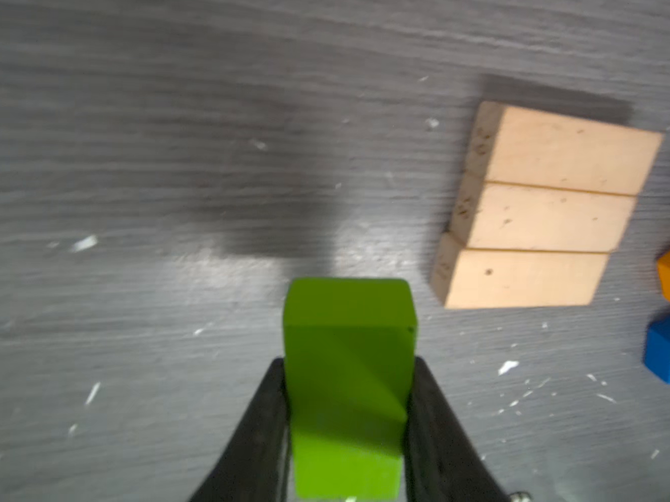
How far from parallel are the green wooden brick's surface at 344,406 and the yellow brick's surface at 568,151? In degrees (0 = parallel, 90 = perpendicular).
14°.
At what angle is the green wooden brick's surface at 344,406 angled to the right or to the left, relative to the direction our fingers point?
To the left by 1°.
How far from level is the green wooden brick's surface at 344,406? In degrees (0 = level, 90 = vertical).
14°.
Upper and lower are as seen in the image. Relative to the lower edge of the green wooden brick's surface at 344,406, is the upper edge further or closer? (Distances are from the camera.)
Closer.
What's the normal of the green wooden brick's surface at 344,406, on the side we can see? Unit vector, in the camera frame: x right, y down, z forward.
(-0.03, 0.51, -0.86)
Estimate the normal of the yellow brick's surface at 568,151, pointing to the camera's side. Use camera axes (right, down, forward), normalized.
(0.22, 0.49, -0.85)
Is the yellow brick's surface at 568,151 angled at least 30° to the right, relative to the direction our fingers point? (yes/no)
No.
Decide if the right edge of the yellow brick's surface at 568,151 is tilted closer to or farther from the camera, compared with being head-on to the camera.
Farther from the camera.
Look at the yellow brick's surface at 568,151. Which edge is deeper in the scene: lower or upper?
The lower edge.
